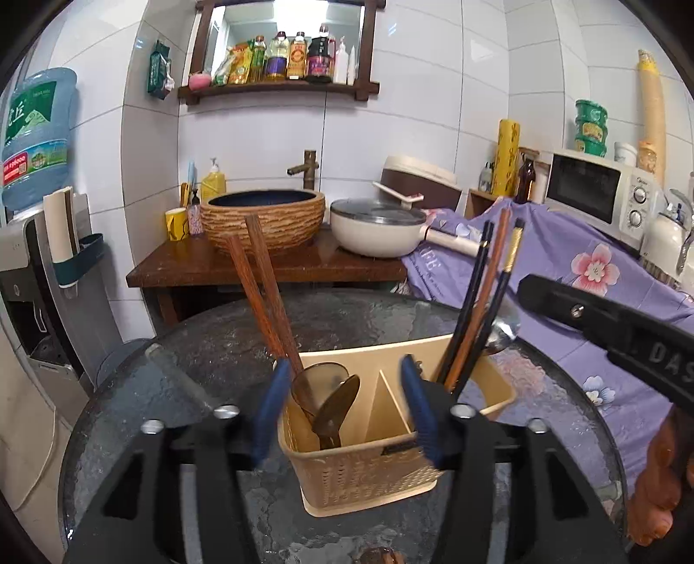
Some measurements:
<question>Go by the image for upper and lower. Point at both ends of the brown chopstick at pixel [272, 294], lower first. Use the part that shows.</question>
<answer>[299, 373] and [251, 214]</answer>
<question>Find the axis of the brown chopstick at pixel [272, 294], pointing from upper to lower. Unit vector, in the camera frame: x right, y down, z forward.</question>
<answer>[0.20, 0.94, 0.29]</answer>
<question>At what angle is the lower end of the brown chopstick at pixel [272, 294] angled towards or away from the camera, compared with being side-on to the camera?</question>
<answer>Away by 17 degrees.</answer>
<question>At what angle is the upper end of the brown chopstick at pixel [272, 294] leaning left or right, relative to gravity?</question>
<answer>Left by 13 degrees.</answer>
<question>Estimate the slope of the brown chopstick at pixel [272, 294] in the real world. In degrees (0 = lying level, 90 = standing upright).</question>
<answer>72 degrees.</answer>
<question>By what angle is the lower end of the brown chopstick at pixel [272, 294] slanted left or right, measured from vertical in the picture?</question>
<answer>Right by 17 degrees.</answer>
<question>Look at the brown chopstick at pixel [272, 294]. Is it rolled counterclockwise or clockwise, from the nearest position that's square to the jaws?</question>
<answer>Counterclockwise.</answer>
